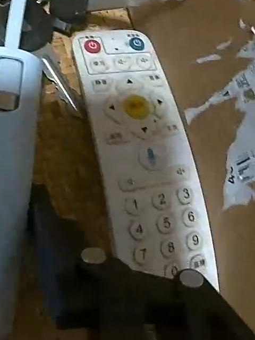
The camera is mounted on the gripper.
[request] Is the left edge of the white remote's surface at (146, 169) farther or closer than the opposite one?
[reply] Closer
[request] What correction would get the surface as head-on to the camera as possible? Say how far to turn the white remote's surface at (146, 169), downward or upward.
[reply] Turn it downward by 19 degrees
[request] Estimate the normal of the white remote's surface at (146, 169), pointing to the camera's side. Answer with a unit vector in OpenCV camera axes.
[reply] x=0.35, y=-0.29, z=-0.89
